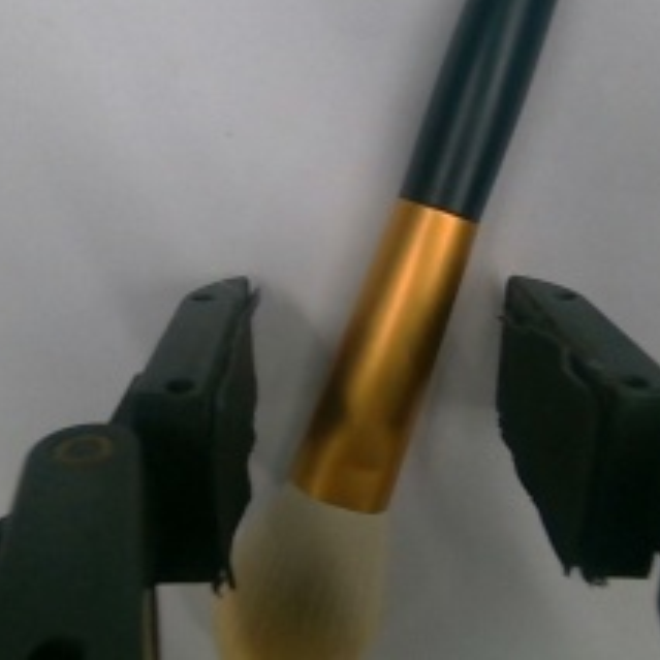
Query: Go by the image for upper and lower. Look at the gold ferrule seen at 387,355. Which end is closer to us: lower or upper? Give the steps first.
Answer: Ends: upper 437,210; lower 335,503
Axis, lower to upper (right, down, forward): x=0.32, y=-0.94, z=-0.16
Result: upper
